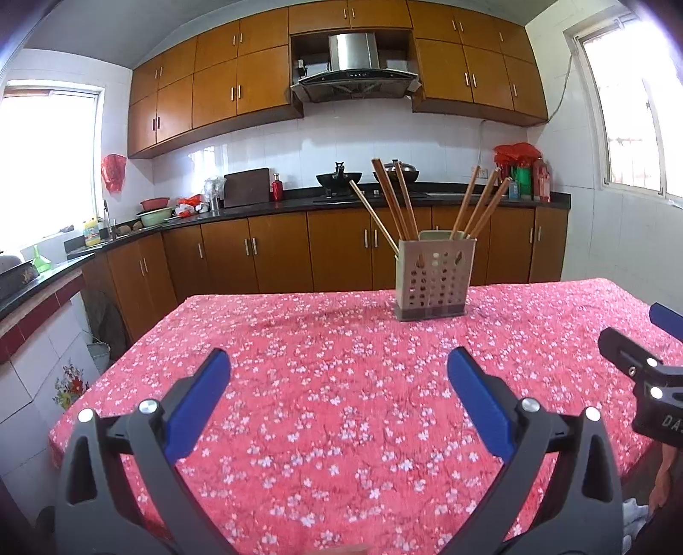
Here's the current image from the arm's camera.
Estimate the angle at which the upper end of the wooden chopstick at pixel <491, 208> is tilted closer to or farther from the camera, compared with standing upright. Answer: closer to the camera by 9 degrees
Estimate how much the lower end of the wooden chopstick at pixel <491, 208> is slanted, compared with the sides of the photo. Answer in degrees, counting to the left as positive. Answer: 32
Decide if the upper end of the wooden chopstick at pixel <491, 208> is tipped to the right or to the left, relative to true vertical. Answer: to the right
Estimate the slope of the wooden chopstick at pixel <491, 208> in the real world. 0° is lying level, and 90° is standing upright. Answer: 59 degrees
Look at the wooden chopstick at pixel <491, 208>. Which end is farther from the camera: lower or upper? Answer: the lower end
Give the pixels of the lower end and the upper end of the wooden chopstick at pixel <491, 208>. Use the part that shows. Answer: <471, 237> and <509, 178>
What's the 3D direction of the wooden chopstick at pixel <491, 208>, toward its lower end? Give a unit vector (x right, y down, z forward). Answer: [-0.31, 0.69, 0.65]
